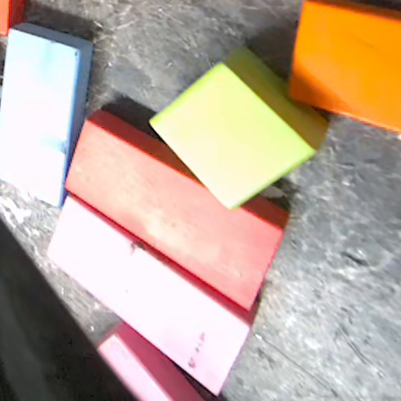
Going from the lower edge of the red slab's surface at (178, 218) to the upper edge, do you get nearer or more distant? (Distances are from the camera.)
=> nearer
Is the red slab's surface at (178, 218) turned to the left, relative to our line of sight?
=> yes
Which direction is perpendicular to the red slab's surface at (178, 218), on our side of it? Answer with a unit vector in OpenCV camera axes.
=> x=-0.28, y=0.35, z=-0.89
